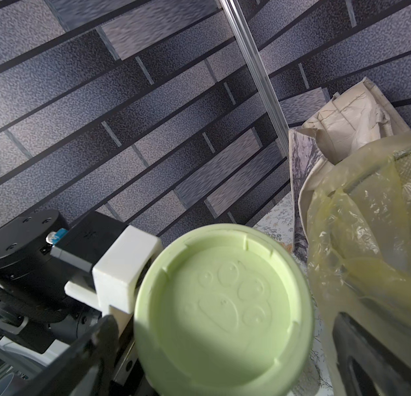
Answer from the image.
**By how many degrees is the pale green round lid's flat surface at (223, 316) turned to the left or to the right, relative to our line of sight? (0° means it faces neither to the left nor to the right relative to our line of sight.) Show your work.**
Normal (right, down, forward): [-0.12, -0.54, -0.83]
Result: 3° to the left.

